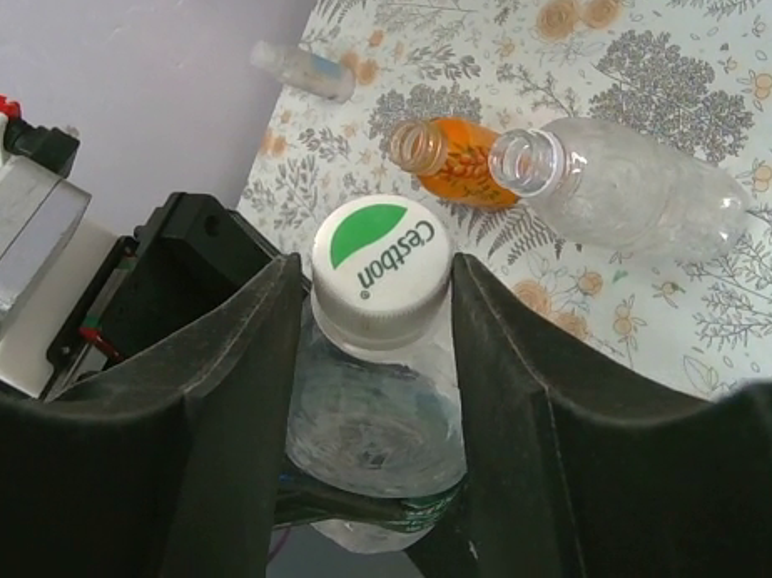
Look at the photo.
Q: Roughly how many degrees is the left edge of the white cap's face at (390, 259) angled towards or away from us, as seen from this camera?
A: Towards by 4 degrees
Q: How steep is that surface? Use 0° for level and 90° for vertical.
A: 51 degrees
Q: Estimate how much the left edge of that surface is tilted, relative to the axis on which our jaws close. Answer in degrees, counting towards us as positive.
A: 3
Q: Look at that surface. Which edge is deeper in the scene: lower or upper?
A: Upper
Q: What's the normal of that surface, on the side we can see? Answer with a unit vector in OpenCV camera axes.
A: [0.05, -0.32, -0.95]
